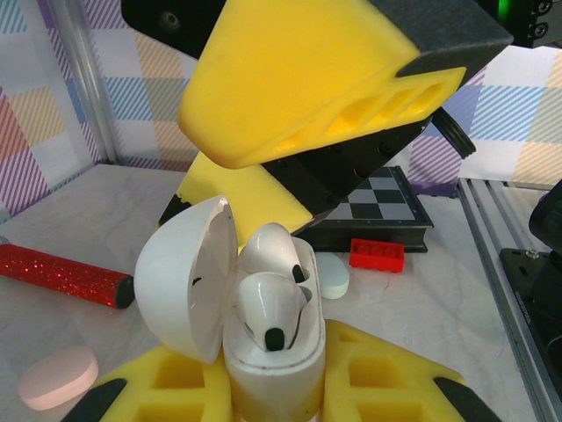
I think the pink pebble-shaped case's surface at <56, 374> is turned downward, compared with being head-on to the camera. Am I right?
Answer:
no
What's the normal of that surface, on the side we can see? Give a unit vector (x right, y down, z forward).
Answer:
x=-0.01, y=-0.83, z=-0.55
